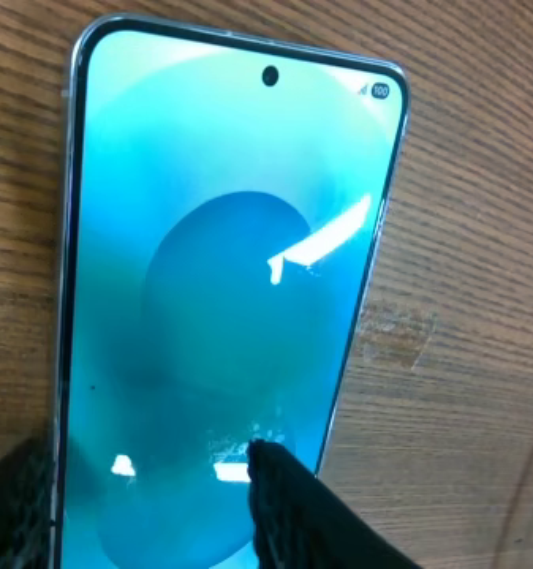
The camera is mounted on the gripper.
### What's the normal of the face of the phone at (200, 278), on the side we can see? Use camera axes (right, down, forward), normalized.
[0.54, 0.32, -0.78]

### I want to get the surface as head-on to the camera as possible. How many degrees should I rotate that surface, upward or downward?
Turn it upward by 20°.

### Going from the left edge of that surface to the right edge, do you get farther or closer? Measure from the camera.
Farther.

